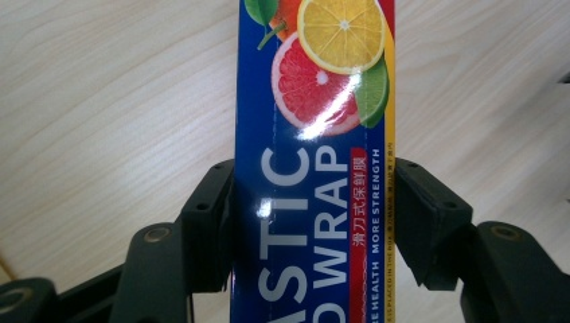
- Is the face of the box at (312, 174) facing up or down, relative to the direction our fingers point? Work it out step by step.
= Normal (right, down, forward): (0.04, -0.03, -1.00)
Fingers: (0.00, -0.30, 0.95)
Result: up
